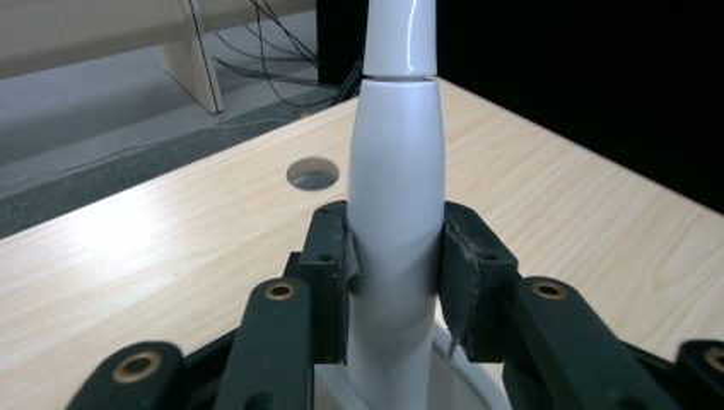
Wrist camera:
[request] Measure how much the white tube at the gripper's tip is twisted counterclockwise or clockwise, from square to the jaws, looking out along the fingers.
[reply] 0 deg.
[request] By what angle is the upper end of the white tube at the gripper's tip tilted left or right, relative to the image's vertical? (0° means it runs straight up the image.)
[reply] Right by 2 deg.
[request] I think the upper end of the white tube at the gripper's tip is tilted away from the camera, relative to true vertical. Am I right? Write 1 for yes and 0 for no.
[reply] 1
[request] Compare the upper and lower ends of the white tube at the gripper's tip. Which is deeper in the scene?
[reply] Lower.
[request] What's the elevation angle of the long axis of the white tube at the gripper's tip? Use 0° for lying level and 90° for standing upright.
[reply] 54 deg.
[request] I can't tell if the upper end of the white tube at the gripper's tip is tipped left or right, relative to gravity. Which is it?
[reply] Left.
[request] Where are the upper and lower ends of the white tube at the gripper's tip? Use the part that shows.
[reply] (x=398, y=80) and (x=389, y=409)
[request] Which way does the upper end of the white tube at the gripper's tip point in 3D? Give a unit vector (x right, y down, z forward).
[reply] [0.01, -0.99, -0.16]
